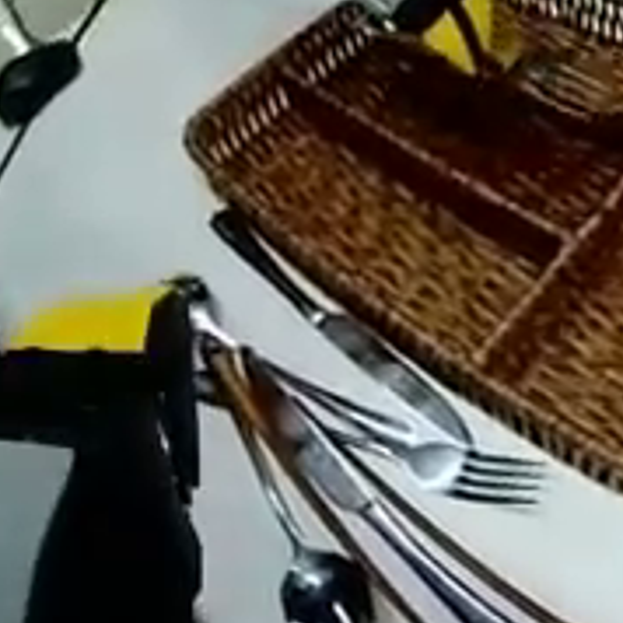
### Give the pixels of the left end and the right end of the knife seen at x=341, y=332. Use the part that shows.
x=215, y=214 and x=477, y=437

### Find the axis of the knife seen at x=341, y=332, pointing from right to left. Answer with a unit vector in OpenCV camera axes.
(-0.61, -0.55, 0.57)

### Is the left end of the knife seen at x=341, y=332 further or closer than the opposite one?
Further

